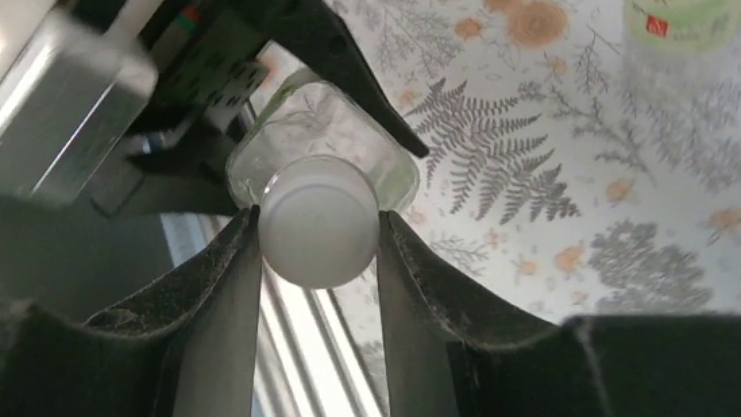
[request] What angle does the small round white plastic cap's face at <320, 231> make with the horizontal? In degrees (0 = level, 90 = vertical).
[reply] 41 deg
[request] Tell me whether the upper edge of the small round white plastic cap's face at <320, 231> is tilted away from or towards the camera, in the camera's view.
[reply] Towards
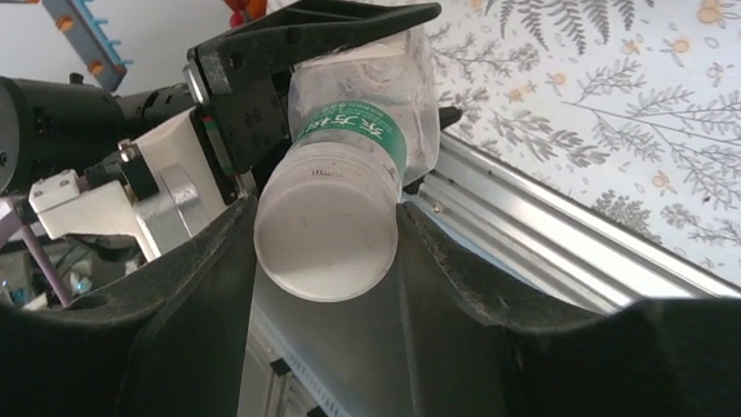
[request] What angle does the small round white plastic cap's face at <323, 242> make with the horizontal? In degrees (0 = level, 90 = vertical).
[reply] 43 deg
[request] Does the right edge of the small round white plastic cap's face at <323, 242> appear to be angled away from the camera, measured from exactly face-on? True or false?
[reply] False
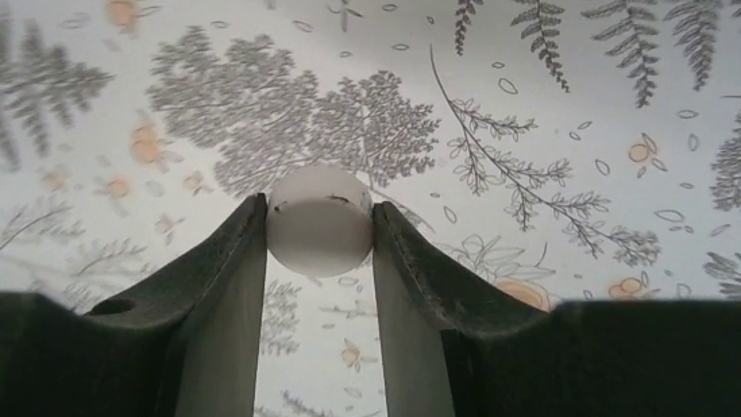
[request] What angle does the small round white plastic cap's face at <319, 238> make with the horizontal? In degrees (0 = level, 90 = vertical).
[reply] 12 deg
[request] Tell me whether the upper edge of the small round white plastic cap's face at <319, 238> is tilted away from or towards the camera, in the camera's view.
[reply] Towards
